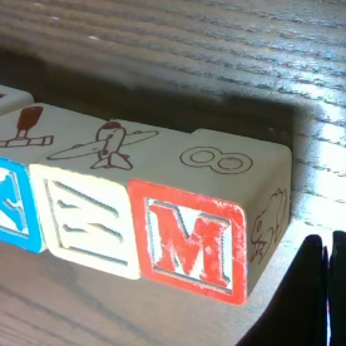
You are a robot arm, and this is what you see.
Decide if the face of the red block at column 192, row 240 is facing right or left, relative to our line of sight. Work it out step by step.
Normal (right, down, forward): x=-0.54, y=0.42, z=-0.73
Result: left
